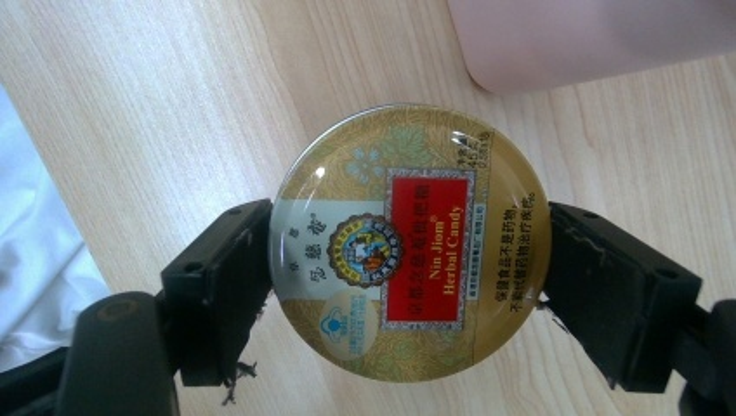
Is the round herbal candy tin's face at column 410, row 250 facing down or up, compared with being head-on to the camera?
Down
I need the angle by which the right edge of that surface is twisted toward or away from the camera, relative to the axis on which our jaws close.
Away by 2 degrees
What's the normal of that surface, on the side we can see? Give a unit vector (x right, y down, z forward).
(0.04, 0.19, -0.98)
